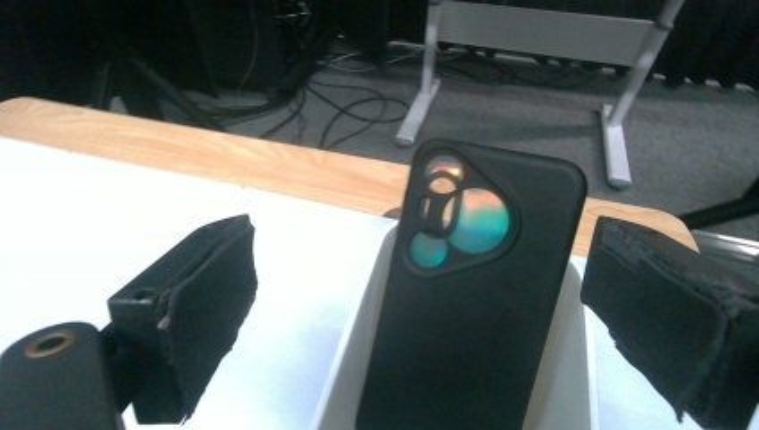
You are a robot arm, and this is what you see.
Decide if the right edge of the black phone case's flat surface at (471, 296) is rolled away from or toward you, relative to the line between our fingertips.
Toward.
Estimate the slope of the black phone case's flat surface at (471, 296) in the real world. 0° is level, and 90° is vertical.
50 degrees.
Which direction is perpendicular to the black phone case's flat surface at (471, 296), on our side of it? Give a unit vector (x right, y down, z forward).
(-0.27, 0.07, -0.96)
